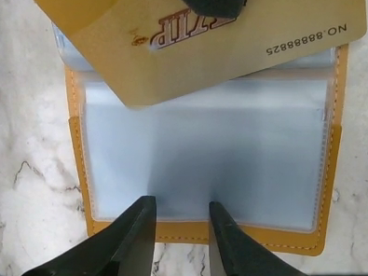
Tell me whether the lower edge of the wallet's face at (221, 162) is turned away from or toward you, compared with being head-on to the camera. away
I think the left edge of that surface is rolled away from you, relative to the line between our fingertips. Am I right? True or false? true
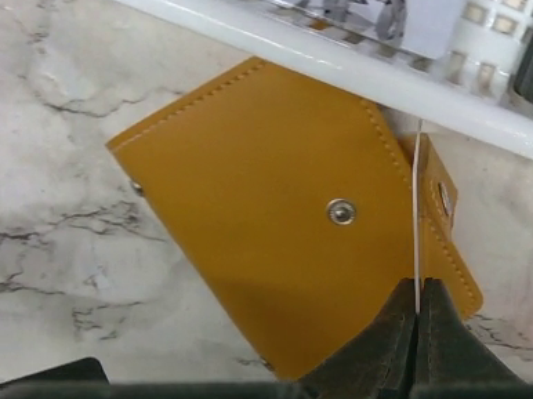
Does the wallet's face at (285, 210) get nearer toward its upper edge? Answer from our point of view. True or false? true
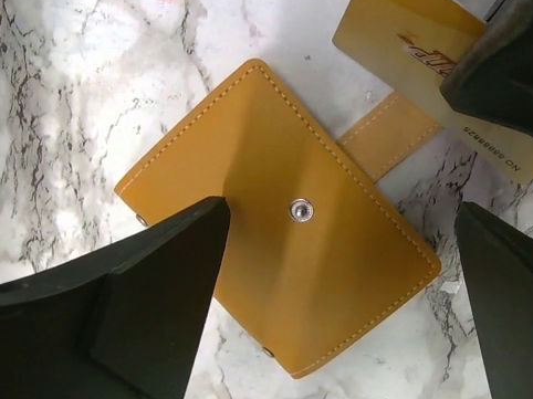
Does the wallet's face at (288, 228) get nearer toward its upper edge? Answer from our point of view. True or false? true
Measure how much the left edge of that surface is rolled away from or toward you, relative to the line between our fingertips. 2° away
